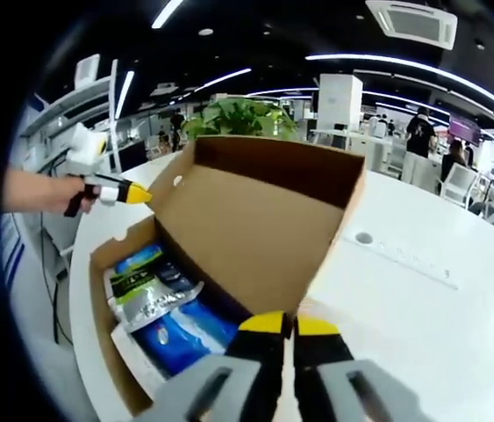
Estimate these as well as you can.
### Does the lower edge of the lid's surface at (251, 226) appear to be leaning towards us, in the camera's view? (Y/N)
Y

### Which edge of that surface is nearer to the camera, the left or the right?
The right edge

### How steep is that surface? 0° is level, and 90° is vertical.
31 degrees

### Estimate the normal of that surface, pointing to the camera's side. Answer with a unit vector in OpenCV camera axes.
x=-0.42, y=-0.54, z=-0.73

